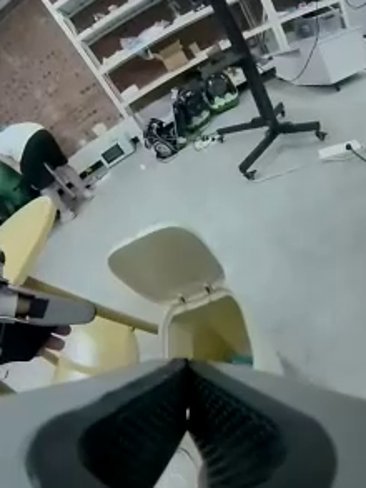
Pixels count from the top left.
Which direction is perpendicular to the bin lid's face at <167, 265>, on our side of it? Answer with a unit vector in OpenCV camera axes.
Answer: [0.12, 0.75, -0.65]
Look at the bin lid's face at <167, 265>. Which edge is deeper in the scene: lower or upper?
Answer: The lower edge.
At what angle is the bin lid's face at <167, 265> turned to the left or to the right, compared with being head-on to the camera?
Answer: 8 deg to the right.
